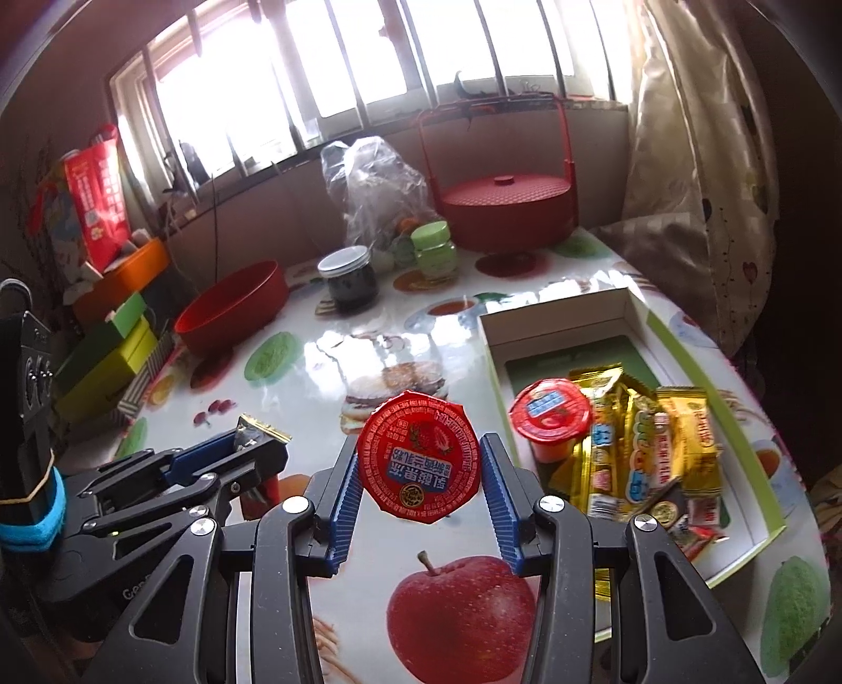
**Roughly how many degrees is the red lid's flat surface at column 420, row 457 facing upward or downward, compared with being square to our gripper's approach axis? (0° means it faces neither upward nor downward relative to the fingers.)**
up by 35 degrees

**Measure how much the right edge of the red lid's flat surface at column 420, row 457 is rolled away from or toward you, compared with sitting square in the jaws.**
away by 8 degrees

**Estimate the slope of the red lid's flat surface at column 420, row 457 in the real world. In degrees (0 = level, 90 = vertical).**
36 degrees

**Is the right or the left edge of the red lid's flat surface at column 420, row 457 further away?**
right

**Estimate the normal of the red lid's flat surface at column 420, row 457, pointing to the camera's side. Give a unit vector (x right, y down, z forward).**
(0.15, -0.39, -0.91)

